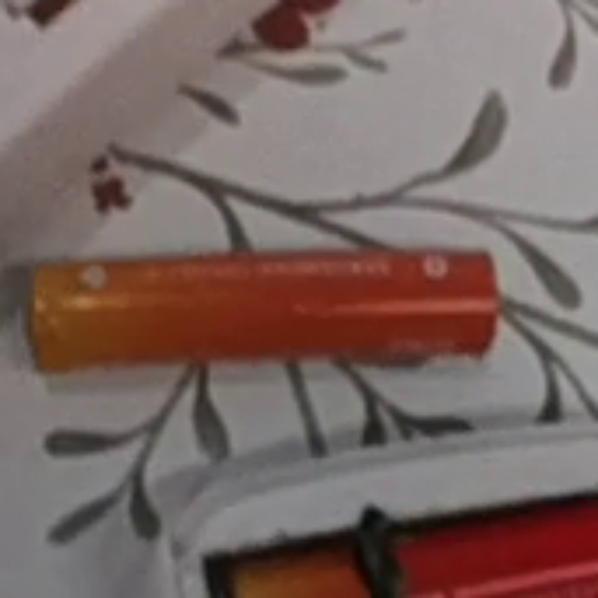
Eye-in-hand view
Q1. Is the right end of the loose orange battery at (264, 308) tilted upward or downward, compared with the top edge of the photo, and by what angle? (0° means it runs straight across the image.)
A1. up by 2°

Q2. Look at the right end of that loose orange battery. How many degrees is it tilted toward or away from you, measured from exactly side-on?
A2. away by 4°

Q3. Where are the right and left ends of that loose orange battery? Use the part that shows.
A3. (501, 304) and (26, 322)

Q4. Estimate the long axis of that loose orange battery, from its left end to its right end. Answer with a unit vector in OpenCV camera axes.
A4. (1.00, -0.02, 0.09)

